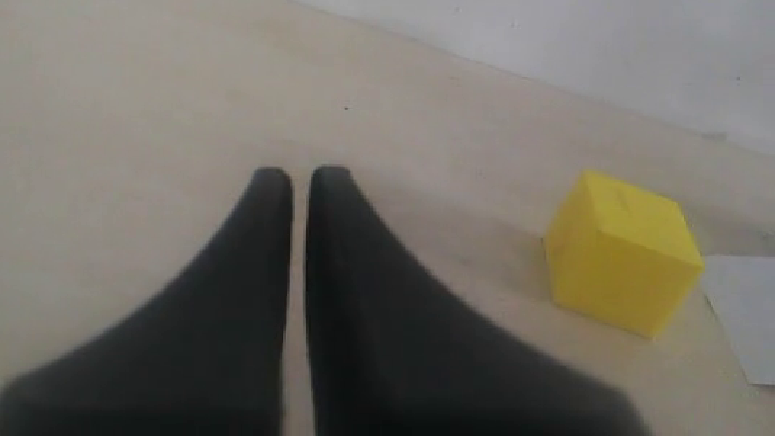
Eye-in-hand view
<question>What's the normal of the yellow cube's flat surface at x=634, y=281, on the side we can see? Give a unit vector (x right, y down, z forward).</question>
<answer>x=-0.12, y=0.62, z=-0.78</answer>
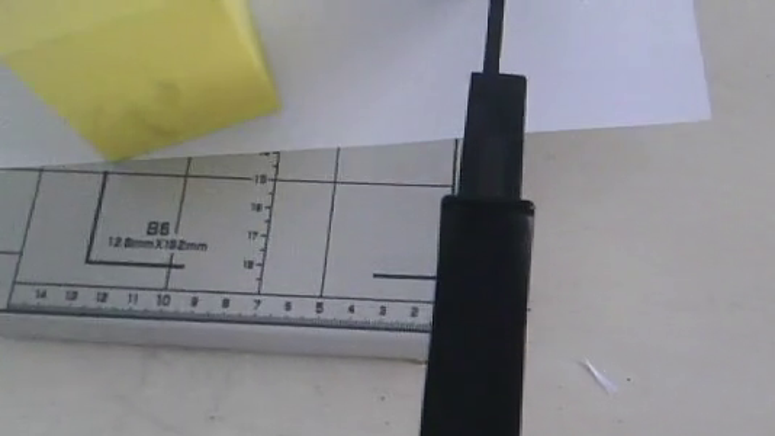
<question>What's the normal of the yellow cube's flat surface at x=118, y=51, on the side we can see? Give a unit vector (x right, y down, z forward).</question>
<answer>x=0.35, y=0.77, z=-0.53</answer>
